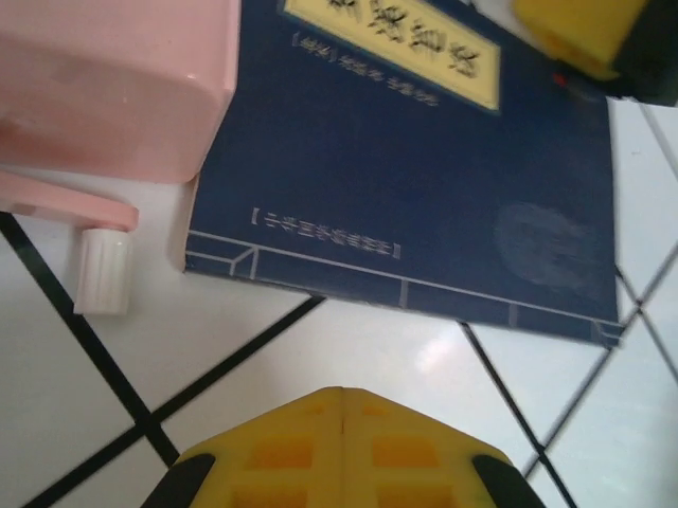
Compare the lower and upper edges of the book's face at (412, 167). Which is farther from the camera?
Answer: Upper
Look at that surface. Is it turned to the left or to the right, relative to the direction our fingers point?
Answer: Right
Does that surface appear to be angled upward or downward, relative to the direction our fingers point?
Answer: Up
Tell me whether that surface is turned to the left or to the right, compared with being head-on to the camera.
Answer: Right
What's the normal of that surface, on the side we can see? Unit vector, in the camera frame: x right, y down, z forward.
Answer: x=0.46, y=-0.17, z=-0.87
